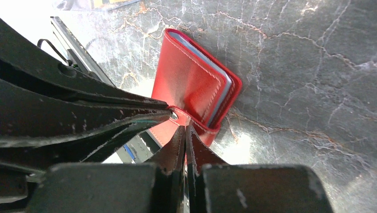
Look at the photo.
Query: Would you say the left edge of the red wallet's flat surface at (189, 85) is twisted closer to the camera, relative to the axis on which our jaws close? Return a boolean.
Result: false
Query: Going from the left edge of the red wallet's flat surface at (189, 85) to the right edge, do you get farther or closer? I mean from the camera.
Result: closer
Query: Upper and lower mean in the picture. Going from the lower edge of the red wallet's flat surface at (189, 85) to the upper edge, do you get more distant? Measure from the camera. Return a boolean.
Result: false
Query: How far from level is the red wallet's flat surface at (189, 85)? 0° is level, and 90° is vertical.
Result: 1 degree
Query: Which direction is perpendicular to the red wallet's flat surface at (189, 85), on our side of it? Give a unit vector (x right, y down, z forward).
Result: (-0.74, 0.25, -0.63)
